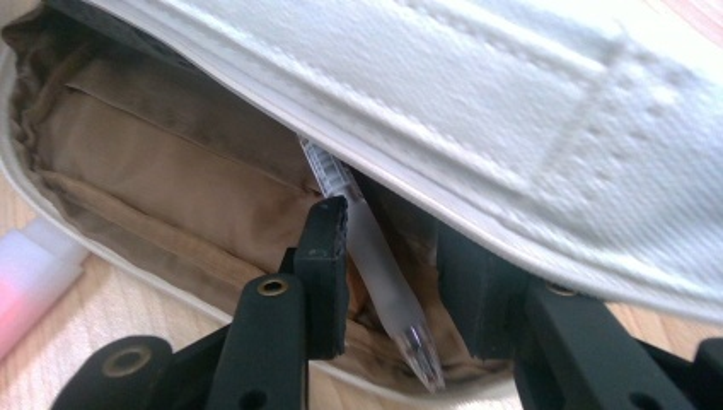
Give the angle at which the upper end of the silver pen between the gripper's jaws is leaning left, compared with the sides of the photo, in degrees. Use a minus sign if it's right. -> 25
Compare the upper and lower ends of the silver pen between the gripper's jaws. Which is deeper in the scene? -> the upper end
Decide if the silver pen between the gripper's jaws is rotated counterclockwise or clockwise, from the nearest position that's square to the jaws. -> counterclockwise
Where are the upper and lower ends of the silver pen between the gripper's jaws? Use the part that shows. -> <314, 132> and <437, 391>
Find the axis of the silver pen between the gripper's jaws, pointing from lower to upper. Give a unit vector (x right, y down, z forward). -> [-0.41, -0.83, 0.37]
